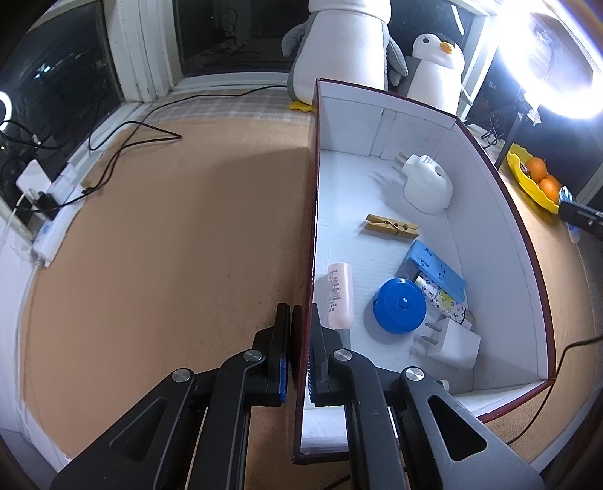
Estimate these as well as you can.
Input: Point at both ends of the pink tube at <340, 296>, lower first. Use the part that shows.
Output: <340, 329> and <339, 263>
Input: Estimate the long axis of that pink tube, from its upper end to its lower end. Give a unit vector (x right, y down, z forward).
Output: (-0.04, 0.88, -0.48)
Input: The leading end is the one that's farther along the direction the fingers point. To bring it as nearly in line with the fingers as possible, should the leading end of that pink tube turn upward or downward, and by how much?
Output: turn it downward by 47°
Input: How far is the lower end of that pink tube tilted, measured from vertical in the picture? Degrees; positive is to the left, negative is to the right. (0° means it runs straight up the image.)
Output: -1
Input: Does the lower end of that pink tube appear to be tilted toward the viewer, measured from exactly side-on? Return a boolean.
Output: true
